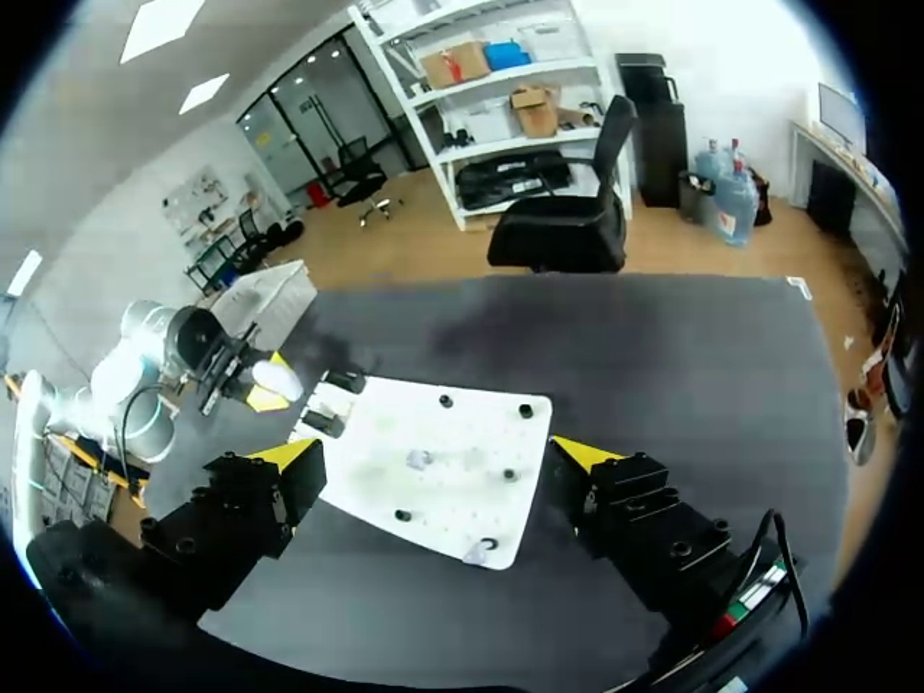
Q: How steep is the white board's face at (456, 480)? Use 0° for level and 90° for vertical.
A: 0°
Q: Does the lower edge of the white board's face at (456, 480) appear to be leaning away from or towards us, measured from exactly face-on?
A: towards us
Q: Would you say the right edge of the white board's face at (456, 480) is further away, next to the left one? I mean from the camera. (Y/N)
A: N
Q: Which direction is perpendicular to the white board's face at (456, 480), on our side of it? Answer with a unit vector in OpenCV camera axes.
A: (-0.32, -0.61, -0.73)
